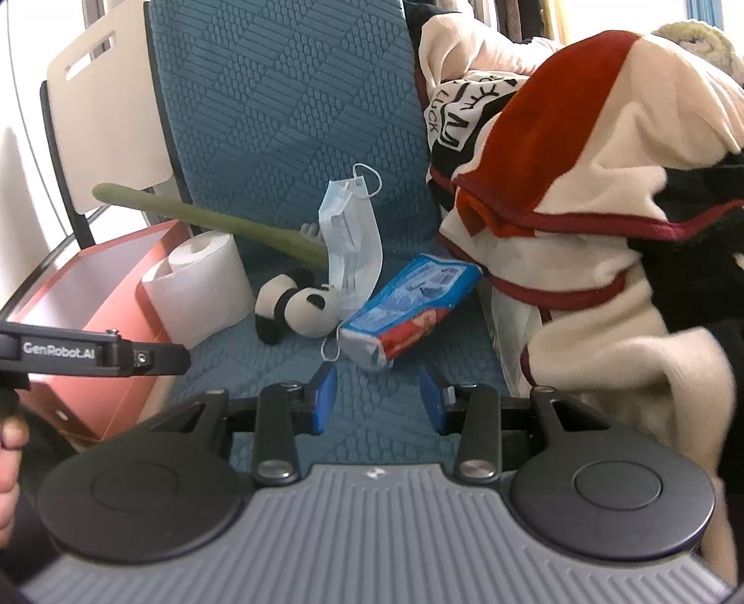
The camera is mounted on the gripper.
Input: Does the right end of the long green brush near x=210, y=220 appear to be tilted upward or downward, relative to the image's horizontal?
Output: Down
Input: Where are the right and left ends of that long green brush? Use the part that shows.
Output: x=331, y=253 and x=93, y=188
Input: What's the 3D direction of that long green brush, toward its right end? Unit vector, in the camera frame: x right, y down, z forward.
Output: [0.95, 0.26, 0.17]
